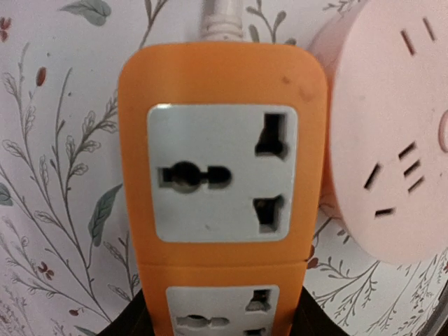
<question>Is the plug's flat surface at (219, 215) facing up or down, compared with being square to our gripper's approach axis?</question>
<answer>Up.</answer>
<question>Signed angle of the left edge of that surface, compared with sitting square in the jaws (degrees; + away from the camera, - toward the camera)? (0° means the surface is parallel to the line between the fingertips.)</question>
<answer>-1</answer>
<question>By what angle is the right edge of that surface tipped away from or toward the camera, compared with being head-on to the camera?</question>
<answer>1 degree away.</answer>
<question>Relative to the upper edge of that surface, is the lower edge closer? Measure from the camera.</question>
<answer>No.</answer>
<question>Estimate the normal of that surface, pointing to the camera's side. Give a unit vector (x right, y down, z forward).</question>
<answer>(0.03, 0.25, -0.97)</answer>
